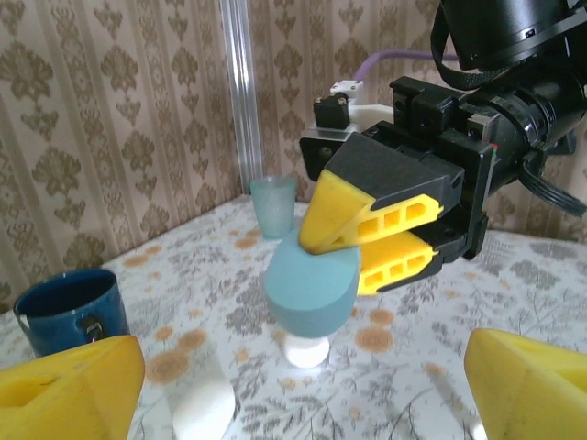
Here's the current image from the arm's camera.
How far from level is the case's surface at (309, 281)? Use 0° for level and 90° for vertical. 18°
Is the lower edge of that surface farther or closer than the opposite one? closer
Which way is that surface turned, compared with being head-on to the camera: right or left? left
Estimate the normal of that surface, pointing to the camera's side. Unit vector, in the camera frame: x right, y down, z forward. [-0.17, -0.76, -0.63]
